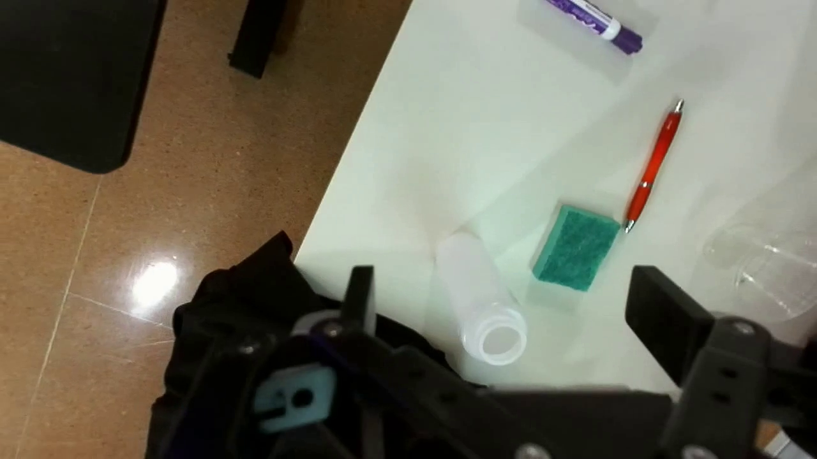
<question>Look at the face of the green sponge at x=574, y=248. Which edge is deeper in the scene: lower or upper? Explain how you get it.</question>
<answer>Normal (right, down, forward): x=0.05, y=0.36, z=-0.93
Result: Lower.</answer>
